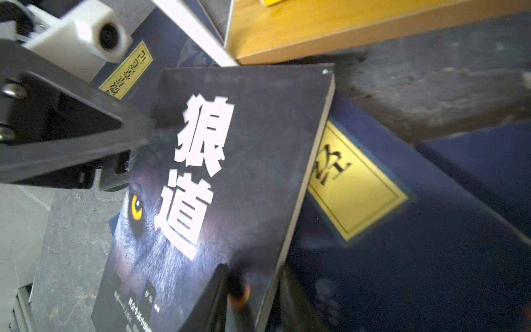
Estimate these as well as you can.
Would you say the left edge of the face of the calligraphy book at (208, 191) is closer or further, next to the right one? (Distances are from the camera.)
further
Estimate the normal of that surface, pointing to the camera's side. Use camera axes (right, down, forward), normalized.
(-0.46, -0.14, -0.88)
